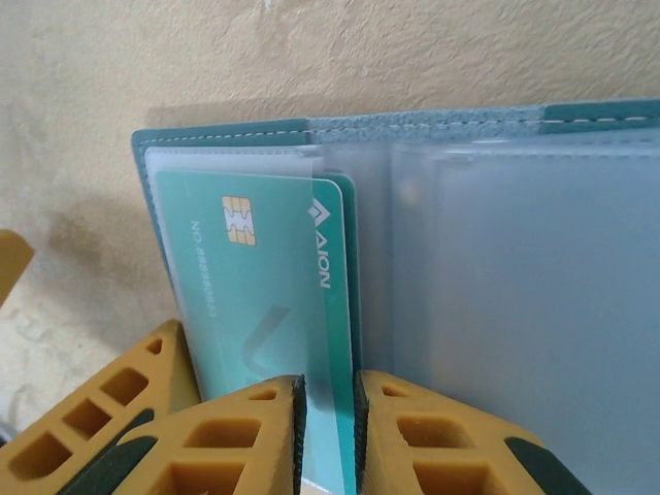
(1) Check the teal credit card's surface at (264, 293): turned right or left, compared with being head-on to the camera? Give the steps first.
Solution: Normal (right, down, forward): (-0.49, 0.36, -0.79)
Result: left
